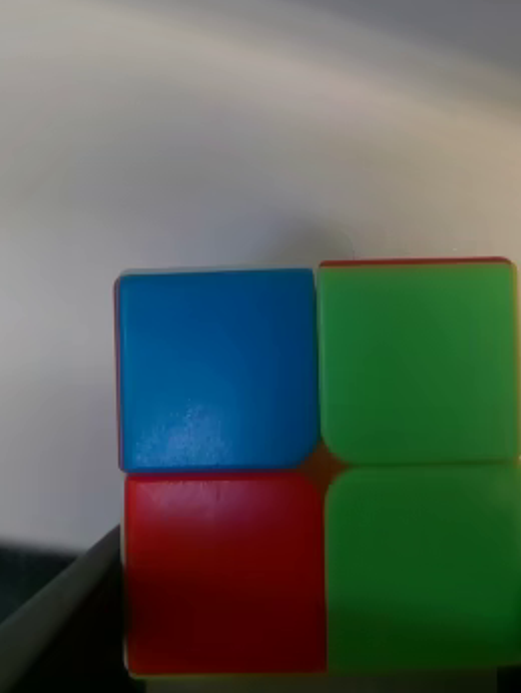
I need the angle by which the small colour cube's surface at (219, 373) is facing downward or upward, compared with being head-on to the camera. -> 1 degree up
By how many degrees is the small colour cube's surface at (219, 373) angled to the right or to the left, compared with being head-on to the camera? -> 11 degrees left
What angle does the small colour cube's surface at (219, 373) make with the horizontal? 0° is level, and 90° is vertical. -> 21 degrees
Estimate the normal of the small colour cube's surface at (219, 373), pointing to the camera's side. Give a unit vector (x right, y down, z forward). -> x=-0.13, y=-0.06, z=-0.99
